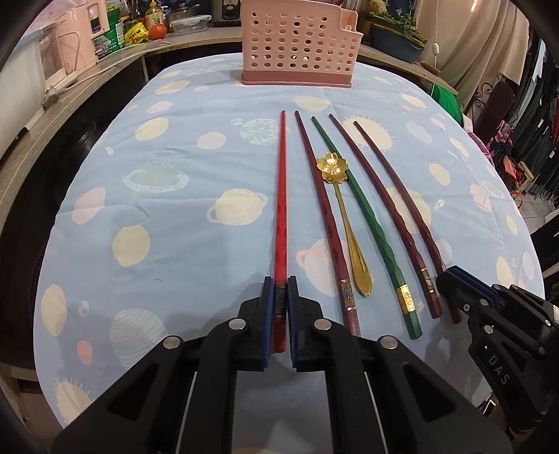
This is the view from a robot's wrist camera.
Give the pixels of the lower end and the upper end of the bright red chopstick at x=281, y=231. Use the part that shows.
x=279, y=352 and x=282, y=110
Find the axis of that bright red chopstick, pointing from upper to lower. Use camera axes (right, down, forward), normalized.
[-0.02, 0.84, -0.54]
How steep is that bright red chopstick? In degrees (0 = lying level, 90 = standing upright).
2 degrees
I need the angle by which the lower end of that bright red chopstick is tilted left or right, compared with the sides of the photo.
1 degree left
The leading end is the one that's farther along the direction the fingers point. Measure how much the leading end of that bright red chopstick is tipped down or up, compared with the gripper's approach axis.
42 degrees up
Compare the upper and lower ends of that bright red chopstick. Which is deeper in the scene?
upper
